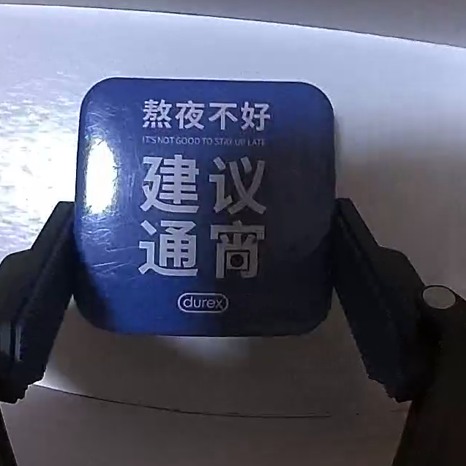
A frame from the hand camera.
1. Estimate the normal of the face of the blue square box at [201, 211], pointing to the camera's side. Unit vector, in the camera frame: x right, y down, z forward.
[0.03, 0.13, -0.99]
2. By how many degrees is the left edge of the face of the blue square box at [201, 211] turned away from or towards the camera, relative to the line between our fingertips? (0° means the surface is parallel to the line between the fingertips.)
3° away from the camera
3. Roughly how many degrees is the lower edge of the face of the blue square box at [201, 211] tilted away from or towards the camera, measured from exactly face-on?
5° away from the camera
